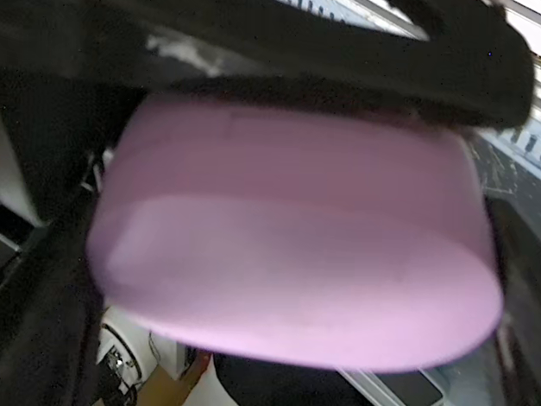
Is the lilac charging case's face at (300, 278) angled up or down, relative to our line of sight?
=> Down
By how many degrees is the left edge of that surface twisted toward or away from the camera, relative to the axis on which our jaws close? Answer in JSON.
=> {"direction": "away", "degrees": 4}
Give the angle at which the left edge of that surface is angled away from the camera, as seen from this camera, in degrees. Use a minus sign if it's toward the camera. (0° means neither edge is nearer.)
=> 5
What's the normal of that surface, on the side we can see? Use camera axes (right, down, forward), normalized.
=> [-0.09, 0.77, -0.63]
